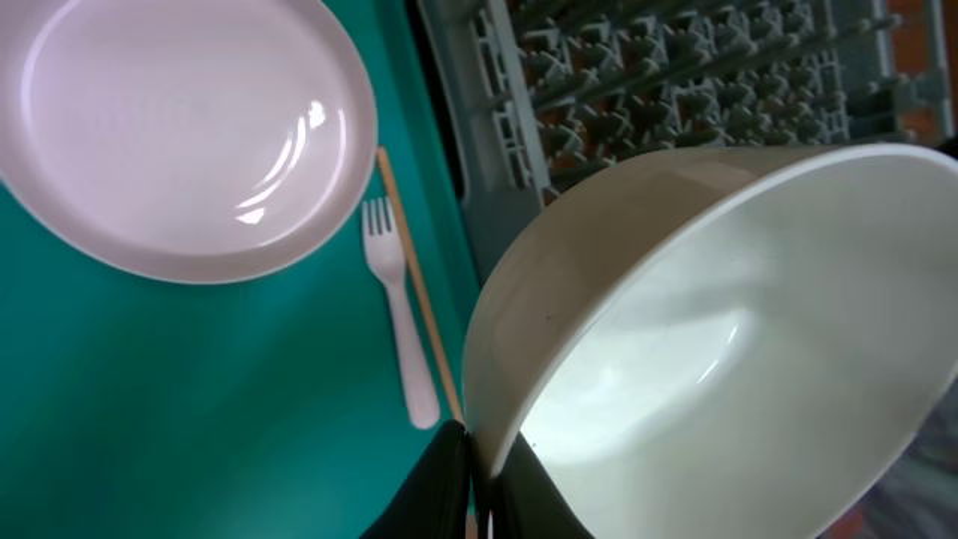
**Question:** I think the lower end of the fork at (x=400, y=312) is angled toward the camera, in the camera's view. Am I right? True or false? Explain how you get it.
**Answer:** Ends: lower (x=428, y=427); upper (x=372, y=199)
Axis, upper to lower (right, down, forward): (0.21, 0.97, 0.13)
Result: false

